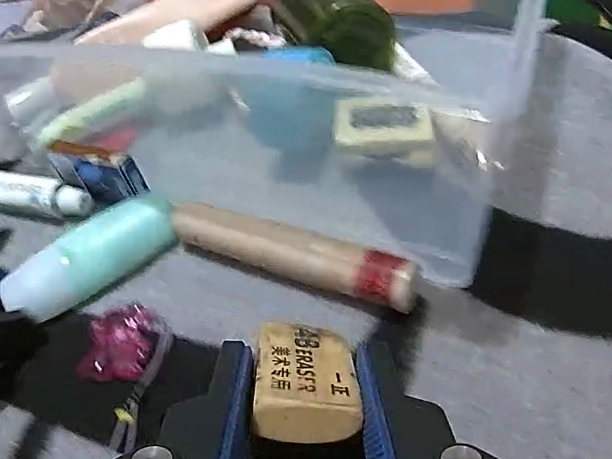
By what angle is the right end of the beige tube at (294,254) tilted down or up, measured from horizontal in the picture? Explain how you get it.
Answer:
Ends: right (418,291); left (171,215)
Result: 17° down
